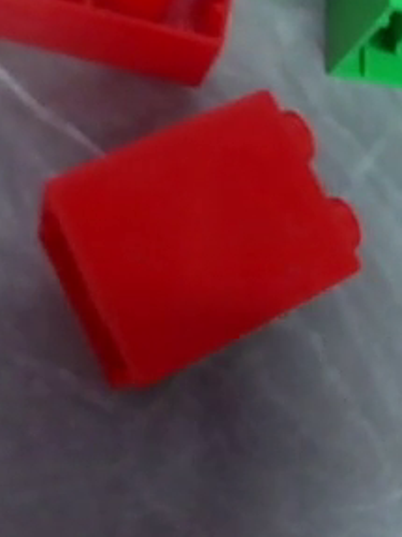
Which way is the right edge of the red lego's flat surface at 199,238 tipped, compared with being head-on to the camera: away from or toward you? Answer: Away
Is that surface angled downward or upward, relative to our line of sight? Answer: Up
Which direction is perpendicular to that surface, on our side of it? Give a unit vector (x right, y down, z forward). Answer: (0.21, -0.16, -0.96)
